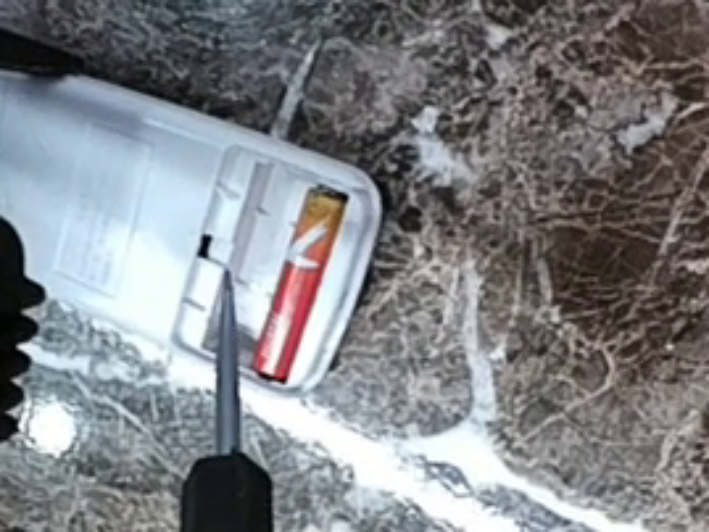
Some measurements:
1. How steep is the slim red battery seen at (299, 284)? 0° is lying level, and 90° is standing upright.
2°
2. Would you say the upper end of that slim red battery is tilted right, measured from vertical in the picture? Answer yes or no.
yes
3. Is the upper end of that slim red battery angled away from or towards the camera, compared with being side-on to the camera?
towards the camera
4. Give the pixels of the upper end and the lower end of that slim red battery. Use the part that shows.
(330, 191) and (267, 378)
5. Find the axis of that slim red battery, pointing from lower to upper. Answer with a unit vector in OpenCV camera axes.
[0.33, -0.92, -0.19]
